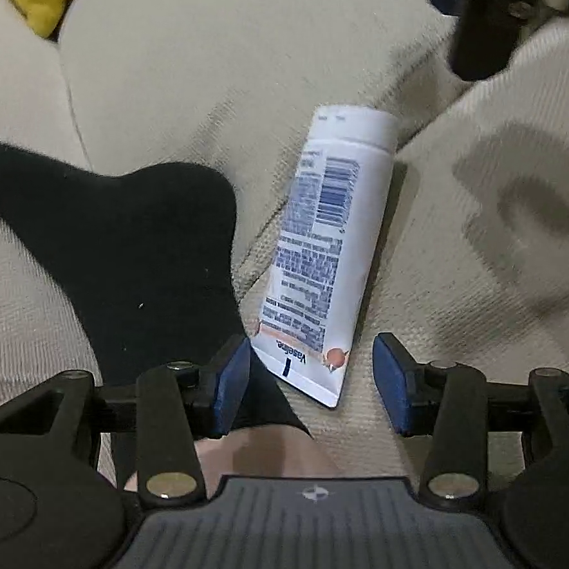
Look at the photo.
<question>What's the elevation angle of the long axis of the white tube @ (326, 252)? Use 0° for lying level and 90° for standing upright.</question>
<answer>14°</answer>
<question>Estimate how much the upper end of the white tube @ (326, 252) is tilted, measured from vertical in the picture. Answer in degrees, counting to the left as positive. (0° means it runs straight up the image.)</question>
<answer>-15</answer>
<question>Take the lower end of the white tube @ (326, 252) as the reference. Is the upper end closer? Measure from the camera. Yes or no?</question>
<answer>yes</answer>
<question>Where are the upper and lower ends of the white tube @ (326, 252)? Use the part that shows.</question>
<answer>(363, 107) and (287, 396)</answer>
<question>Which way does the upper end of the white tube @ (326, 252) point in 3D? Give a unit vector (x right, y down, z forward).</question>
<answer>[0.24, -0.95, -0.22]</answer>
